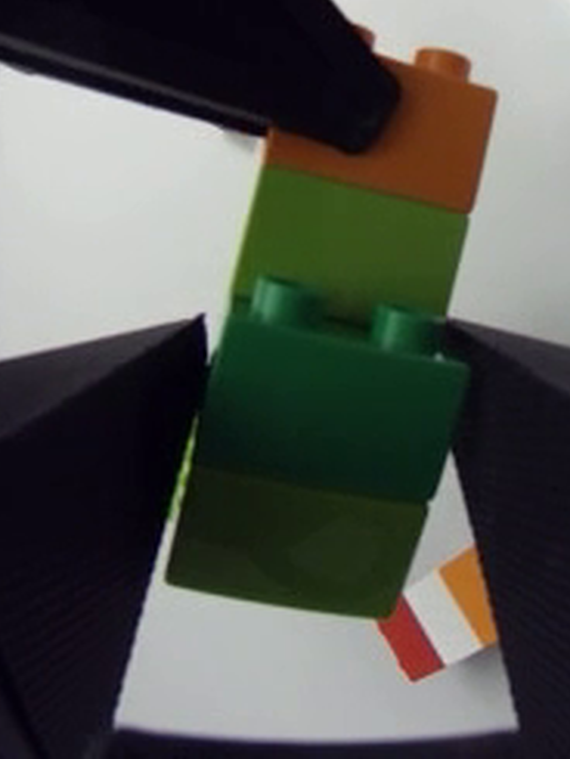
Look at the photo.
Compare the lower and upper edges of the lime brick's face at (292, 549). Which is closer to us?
upper

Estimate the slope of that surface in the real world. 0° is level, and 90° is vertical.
50 degrees

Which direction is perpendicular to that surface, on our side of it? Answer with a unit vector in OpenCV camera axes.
x=-0.03, y=0.29, z=-0.96

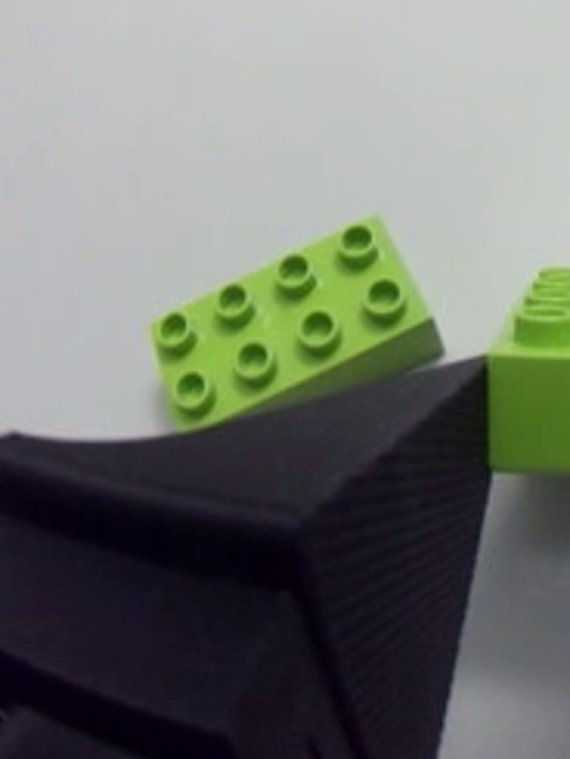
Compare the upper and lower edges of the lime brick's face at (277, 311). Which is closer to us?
lower

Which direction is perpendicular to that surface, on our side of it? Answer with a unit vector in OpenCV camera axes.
x=-0.31, y=-0.34, z=-0.89

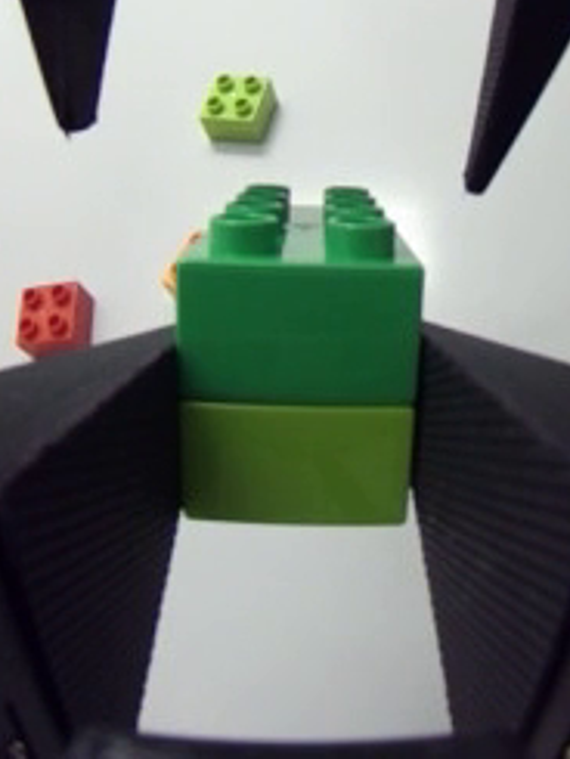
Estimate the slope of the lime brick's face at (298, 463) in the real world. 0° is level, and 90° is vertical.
43 degrees

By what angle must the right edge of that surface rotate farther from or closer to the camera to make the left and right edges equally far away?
turn it 3 degrees farther from the camera

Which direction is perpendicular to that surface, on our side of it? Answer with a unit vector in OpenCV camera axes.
x=-0.07, y=0.38, z=-0.92

